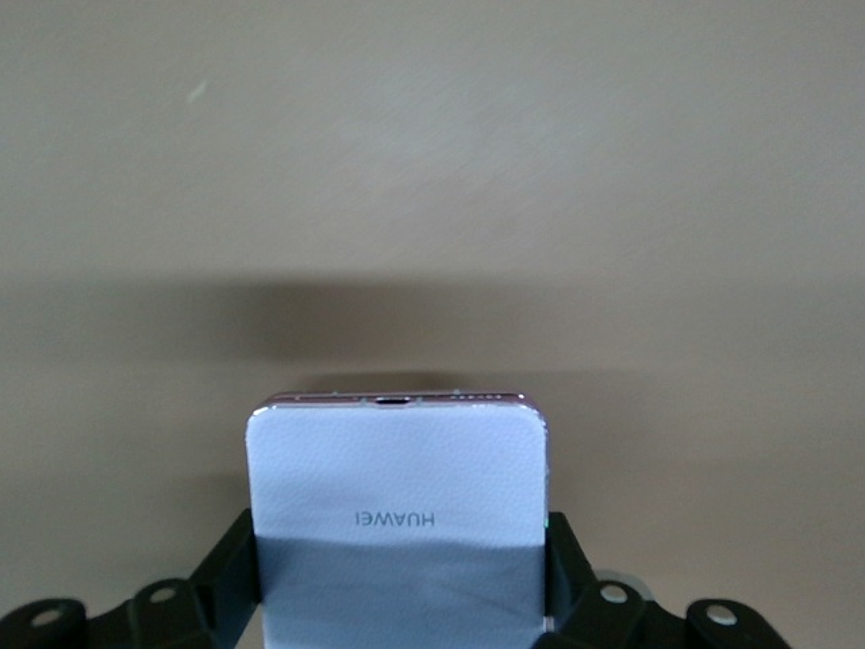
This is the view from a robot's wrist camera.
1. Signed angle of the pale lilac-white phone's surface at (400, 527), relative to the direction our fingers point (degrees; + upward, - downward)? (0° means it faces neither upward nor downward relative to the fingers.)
-1
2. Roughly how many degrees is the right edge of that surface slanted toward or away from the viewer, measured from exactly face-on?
7 degrees toward.
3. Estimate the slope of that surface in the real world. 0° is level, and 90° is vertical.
9 degrees.
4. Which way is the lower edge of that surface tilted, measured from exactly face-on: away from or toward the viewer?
Away.
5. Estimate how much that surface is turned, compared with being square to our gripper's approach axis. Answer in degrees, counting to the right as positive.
-2
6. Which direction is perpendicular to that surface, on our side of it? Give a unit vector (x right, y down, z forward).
x=-0.05, y=0.10, z=-0.99
